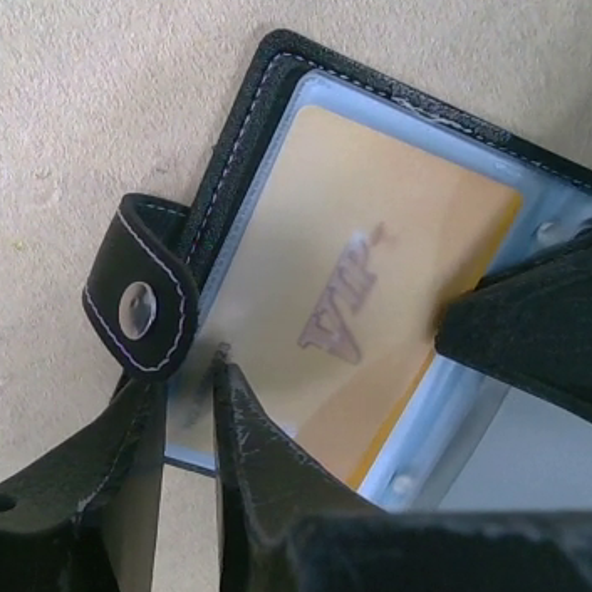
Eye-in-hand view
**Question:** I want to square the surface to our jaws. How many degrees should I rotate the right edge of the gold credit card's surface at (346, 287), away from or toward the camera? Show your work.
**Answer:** Normal (right, down, forward): (0.19, 0.35, -0.92)
Line between the fingertips: (0.99, 0.00, 0.12)
Result: turn it toward the camera by 5 degrees

